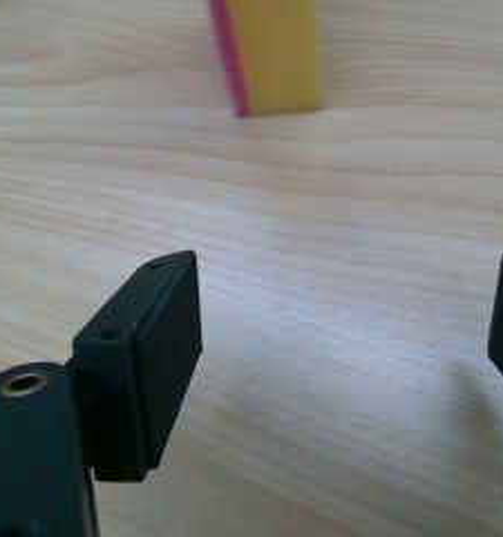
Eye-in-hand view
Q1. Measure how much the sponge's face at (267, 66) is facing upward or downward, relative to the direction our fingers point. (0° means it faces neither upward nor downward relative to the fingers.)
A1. down by 41 degrees

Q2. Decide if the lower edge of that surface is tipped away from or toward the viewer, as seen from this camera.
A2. away

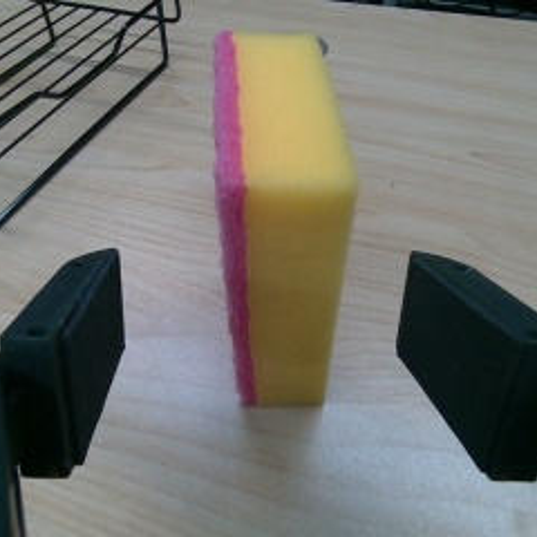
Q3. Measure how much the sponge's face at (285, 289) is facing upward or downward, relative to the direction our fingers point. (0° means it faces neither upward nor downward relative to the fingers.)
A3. down by 32 degrees

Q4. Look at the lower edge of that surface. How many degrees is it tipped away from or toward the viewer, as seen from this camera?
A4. away by 53 degrees

